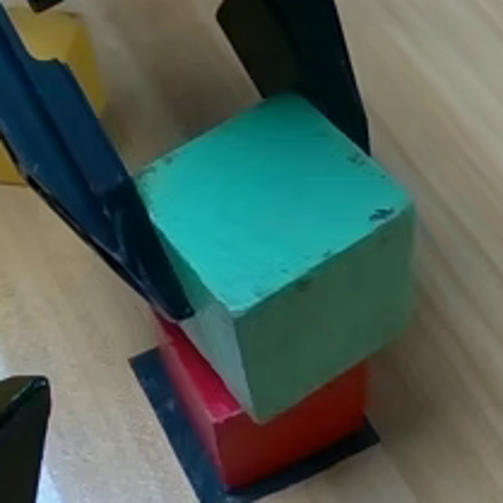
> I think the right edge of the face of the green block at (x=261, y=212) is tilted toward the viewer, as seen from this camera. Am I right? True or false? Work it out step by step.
Normal (right, down, forward): (-0.12, -0.64, -0.76)
Result: True
